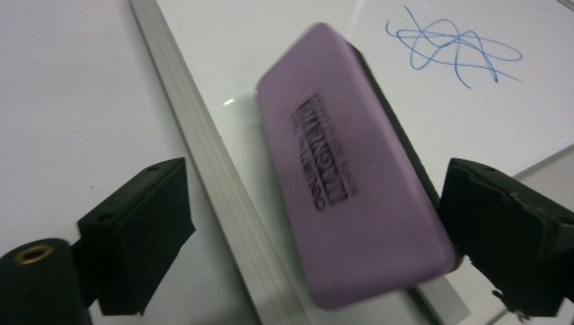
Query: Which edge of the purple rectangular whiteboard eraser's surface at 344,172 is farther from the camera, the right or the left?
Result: Left
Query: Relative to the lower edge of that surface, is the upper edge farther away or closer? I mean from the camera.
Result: Farther away
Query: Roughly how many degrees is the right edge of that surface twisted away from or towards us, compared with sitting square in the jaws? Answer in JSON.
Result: {"direction": "towards", "degrees": 43}
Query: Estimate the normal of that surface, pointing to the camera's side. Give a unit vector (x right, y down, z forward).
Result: x=-0.69, y=-0.18, z=-0.70
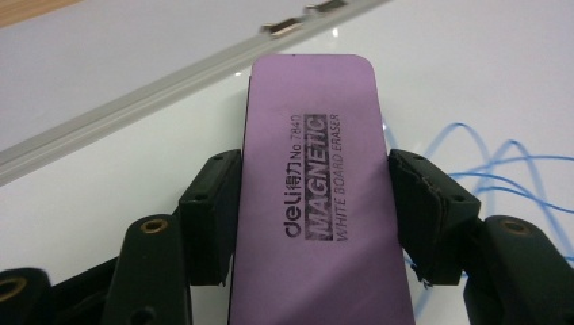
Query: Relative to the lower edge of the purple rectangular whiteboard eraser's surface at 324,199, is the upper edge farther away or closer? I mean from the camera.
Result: Farther away
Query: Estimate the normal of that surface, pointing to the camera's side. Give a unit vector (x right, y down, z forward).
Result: x=0.01, y=-0.43, z=-0.90
